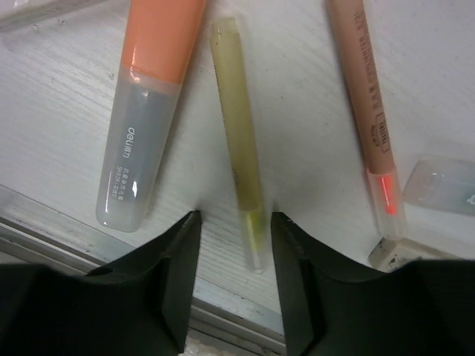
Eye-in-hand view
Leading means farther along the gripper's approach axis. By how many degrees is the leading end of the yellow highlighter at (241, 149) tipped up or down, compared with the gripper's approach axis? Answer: 67° up
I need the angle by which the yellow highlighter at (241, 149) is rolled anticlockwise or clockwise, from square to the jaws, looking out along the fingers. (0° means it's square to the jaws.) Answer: 9° anticlockwise
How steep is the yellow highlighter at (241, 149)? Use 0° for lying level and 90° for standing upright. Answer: 0°
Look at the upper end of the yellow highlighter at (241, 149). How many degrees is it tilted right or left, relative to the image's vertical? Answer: 9° left
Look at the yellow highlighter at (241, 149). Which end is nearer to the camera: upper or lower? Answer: upper
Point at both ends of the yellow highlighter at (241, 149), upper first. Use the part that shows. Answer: (220, 18) and (261, 271)
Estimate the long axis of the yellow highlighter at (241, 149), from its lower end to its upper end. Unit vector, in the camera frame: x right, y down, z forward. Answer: [-0.16, -0.89, -0.44]
